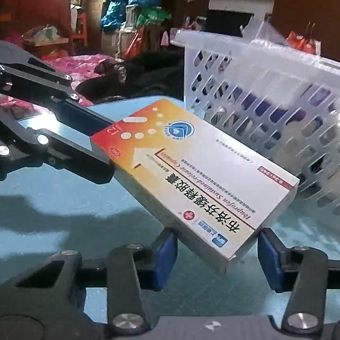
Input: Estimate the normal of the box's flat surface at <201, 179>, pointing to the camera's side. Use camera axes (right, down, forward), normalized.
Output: (-0.08, -0.65, -0.76)
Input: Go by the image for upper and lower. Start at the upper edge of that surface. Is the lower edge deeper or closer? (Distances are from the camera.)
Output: Closer.
